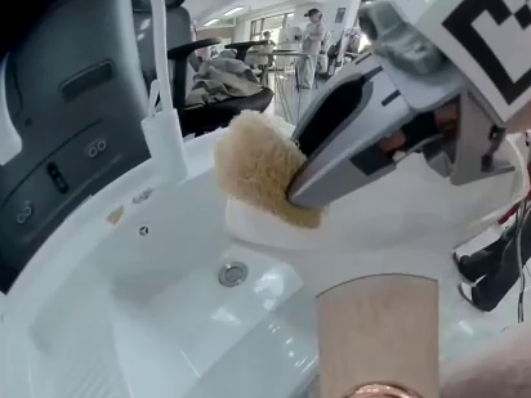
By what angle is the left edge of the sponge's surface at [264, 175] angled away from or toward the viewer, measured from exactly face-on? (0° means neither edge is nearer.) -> toward by 25 degrees
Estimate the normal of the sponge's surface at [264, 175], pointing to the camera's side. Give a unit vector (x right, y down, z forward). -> x=0.43, y=0.17, z=-0.89
